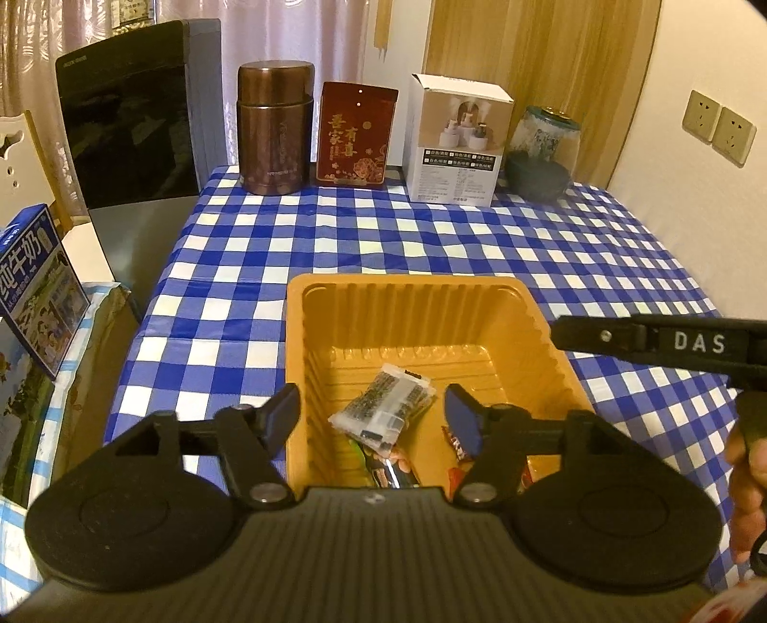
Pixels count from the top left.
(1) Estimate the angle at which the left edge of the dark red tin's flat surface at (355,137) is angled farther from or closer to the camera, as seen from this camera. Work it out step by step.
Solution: Normal (right, down, forward): x=0.12, y=0.72, z=-0.68
Result: closer by 3°
